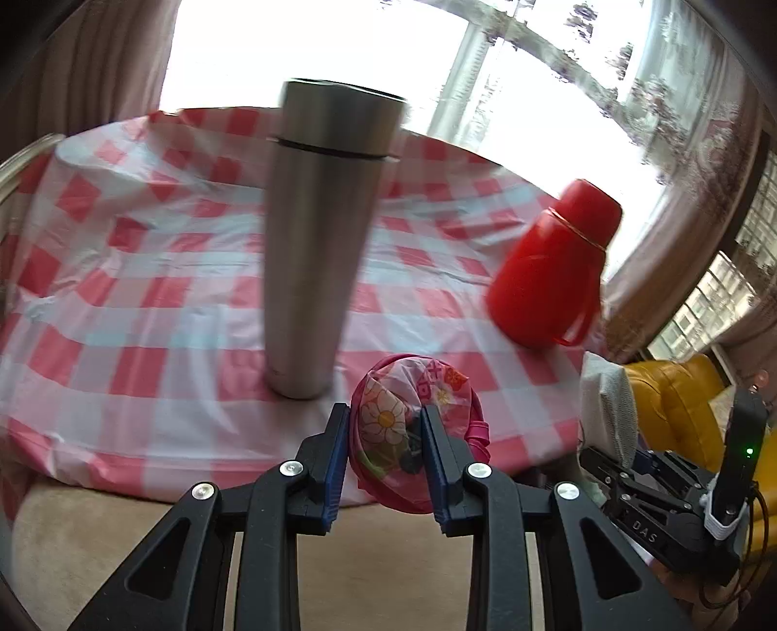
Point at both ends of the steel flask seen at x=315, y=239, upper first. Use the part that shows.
x=342, y=82 and x=303, y=399
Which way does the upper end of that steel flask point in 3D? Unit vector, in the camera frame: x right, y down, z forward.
[0.24, -0.72, -0.65]
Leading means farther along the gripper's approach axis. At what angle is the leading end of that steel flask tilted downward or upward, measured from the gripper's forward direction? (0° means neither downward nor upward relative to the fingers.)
59° downward
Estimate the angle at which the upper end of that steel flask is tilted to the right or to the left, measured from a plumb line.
2° to the left
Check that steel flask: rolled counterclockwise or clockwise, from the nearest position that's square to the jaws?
Clockwise
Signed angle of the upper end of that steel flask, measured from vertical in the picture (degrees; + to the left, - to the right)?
-7
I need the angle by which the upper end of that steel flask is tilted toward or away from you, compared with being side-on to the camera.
40° toward me
